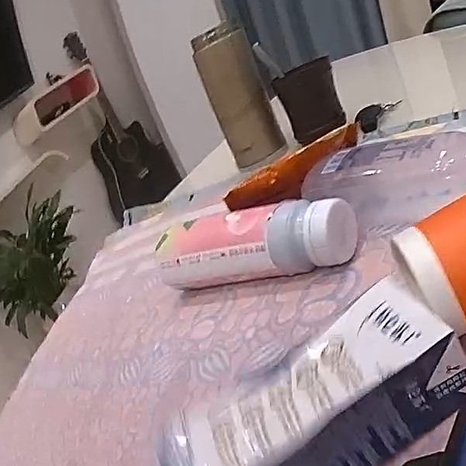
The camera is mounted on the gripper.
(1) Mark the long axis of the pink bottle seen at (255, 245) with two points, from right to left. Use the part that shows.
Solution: (358, 230) and (155, 263)
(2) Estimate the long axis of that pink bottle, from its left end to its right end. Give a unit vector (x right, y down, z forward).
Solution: [0.74, -0.11, -0.66]
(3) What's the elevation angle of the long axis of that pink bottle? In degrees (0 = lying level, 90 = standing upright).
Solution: 4 degrees.
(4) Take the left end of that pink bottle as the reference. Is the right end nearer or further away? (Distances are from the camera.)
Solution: Nearer.
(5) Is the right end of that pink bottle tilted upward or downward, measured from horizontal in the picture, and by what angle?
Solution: Up by 9 degrees.
